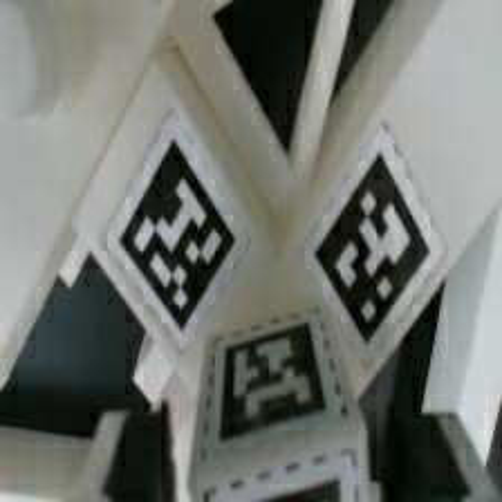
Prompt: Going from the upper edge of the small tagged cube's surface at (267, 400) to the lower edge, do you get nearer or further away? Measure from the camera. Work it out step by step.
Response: Normal (right, down, forward): (-0.17, -0.93, -0.34)
Result: Nearer.

